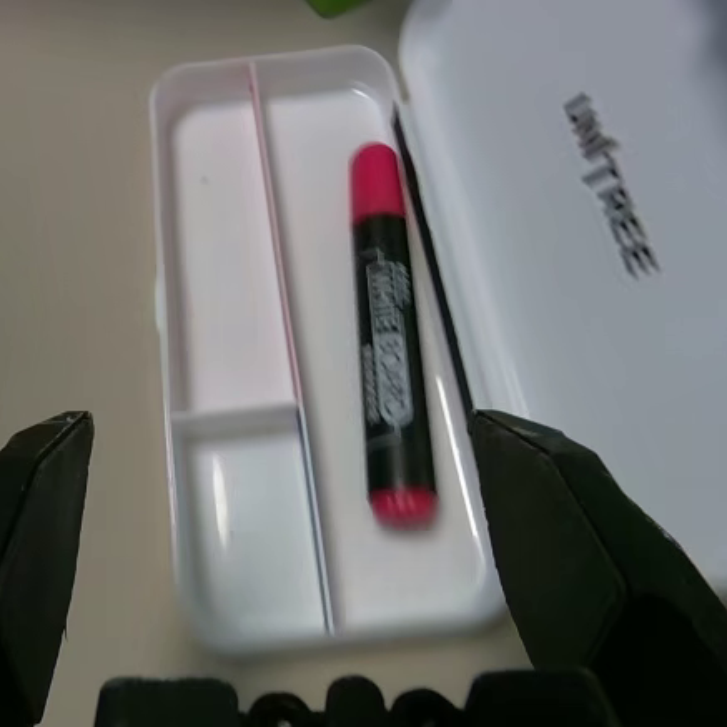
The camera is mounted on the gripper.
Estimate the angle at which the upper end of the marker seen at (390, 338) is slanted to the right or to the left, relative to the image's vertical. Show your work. Ends: upper (375, 143); lower (403, 526)
Result: To the left by 4 degrees.
